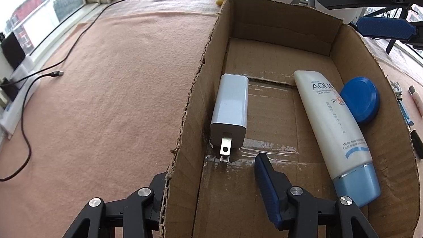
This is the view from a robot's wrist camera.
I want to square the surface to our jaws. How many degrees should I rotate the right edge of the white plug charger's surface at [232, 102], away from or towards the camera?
Turn it 1° towards the camera.
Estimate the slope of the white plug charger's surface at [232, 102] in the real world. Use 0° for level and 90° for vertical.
2°.
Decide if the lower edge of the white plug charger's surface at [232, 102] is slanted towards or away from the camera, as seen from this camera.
Towards.
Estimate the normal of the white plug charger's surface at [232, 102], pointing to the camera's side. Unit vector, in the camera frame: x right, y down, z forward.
[0.00, -0.55, -0.83]
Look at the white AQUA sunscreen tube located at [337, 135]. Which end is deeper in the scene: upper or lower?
Upper.
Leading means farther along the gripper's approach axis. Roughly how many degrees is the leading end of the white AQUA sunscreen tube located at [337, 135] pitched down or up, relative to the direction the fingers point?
37° up.
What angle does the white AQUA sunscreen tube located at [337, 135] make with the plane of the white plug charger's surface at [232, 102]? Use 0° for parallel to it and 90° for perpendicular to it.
2°.
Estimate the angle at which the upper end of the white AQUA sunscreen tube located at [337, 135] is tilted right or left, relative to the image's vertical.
22° left.
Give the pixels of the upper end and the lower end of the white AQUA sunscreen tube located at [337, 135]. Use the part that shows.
[302, 67] and [359, 207]
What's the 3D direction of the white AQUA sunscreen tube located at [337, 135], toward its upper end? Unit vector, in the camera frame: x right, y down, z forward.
[-0.05, -0.81, 0.58]
